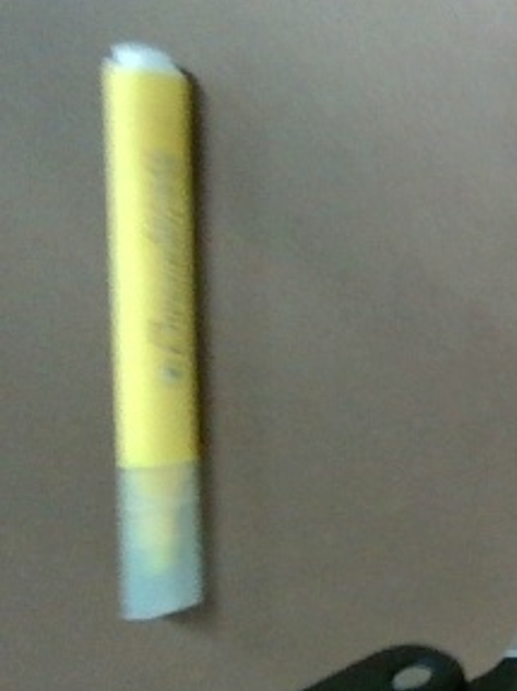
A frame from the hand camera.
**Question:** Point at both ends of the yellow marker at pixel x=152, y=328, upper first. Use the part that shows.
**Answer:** x=142, y=46 and x=163, y=615

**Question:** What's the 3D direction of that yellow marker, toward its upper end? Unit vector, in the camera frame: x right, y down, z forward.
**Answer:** (-0.05, -1.00, -0.08)

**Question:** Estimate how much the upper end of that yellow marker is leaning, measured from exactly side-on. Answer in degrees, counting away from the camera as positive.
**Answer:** -3

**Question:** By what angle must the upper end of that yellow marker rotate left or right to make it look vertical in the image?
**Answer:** Turn it 2° right

